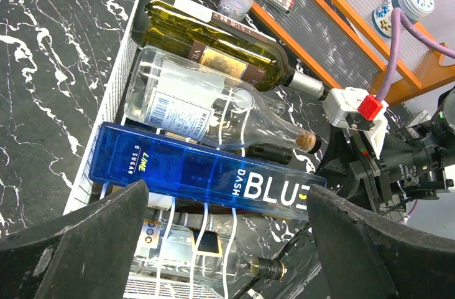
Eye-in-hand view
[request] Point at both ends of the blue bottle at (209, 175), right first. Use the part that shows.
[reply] (322, 203) and (92, 146)
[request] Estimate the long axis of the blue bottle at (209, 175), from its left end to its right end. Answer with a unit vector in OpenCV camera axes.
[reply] (0.91, 0.26, 0.33)
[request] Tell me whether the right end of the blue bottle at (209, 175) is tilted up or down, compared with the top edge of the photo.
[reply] Down
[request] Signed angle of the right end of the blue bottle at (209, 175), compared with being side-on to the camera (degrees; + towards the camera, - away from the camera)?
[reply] -20
